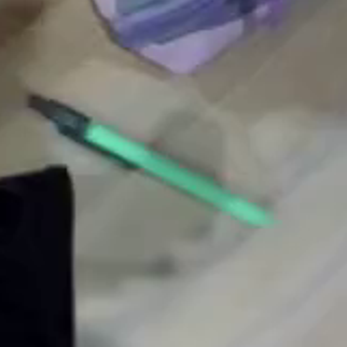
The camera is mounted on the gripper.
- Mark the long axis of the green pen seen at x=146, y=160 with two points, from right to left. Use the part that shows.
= x=270, y=223 and x=27, y=99
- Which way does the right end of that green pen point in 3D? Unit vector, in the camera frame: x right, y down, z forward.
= x=0.81, y=0.42, z=0.41
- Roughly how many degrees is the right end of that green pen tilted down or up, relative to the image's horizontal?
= down by 27 degrees
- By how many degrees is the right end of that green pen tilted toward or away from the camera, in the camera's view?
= away from the camera by 22 degrees
